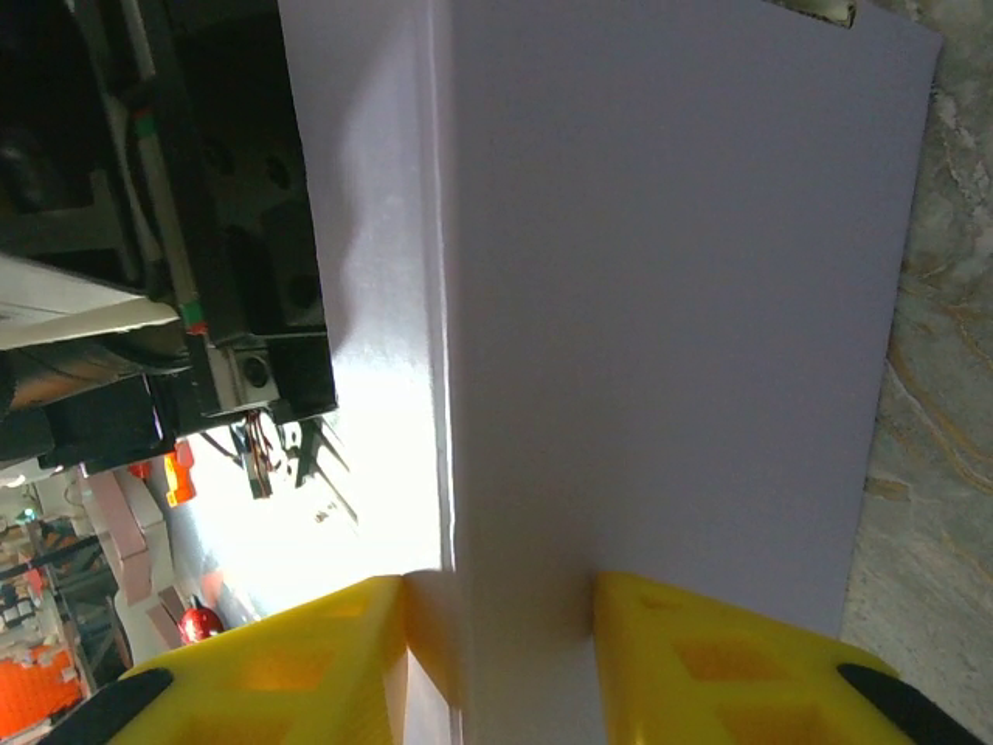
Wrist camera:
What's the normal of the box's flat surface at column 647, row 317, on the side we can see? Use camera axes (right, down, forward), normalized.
[0.62, 0.20, -0.76]
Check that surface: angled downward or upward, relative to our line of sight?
Downward
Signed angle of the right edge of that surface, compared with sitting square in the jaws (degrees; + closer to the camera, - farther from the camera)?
-38
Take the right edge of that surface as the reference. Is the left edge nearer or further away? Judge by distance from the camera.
Nearer
